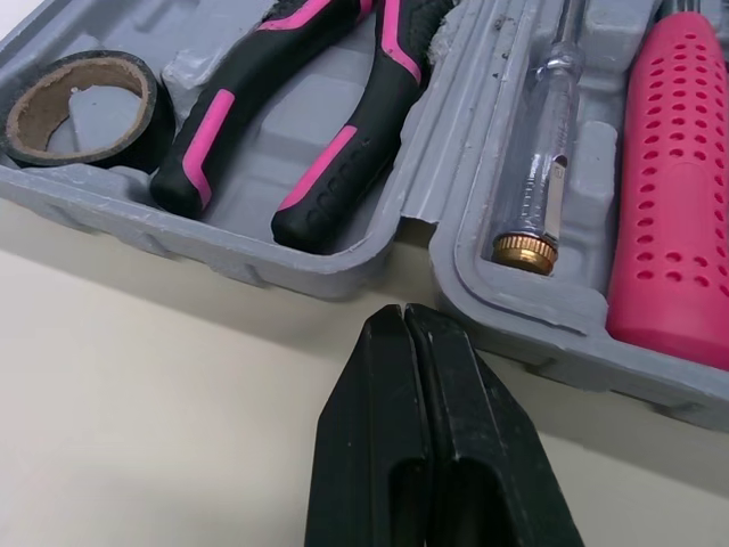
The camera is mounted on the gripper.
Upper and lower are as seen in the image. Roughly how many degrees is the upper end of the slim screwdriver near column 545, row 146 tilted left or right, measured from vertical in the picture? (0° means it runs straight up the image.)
11° right

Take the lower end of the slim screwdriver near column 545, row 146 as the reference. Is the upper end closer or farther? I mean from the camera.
Farther

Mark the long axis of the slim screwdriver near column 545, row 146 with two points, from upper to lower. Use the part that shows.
column 574, row 0 and column 521, row 270

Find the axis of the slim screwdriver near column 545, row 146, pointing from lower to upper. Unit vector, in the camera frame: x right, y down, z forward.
(0.32, -0.84, 0.44)

